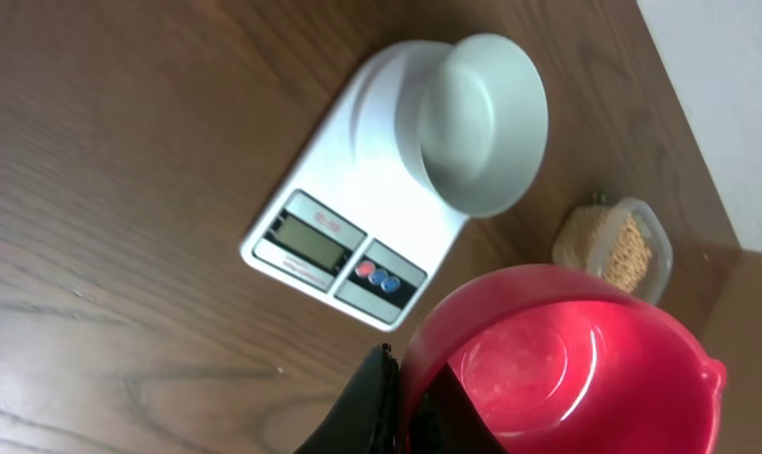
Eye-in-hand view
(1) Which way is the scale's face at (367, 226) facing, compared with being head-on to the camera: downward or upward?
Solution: Down
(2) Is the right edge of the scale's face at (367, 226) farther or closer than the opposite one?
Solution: Farther
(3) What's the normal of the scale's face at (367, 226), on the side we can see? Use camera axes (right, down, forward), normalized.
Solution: x=0.41, y=0.34, z=-0.85
